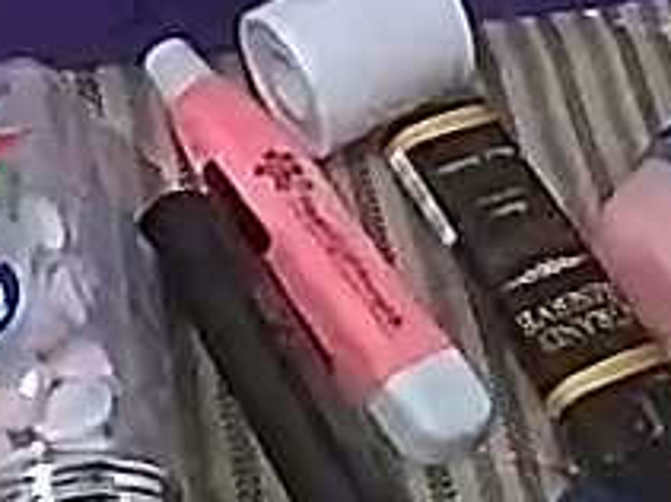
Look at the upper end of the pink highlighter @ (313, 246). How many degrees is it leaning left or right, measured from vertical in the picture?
37° left
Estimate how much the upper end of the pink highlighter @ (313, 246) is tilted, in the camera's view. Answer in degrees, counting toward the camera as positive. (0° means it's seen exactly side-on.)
-21
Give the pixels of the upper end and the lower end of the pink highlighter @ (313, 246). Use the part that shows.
(158, 43) and (464, 450)
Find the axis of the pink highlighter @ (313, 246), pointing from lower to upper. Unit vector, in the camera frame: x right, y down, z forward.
x=-0.57, y=-0.74, z=0.34
